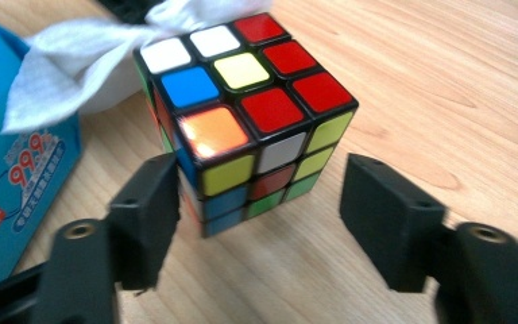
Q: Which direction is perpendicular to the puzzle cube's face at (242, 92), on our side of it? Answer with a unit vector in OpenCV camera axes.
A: [0.12, -0.53, -0.84]
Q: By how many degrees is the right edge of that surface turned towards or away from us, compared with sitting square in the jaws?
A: 2 degrees away from us
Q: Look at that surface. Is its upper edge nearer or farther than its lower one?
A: Farther
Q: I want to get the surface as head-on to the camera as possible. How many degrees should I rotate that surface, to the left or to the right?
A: Turn it 6 degrees to the left
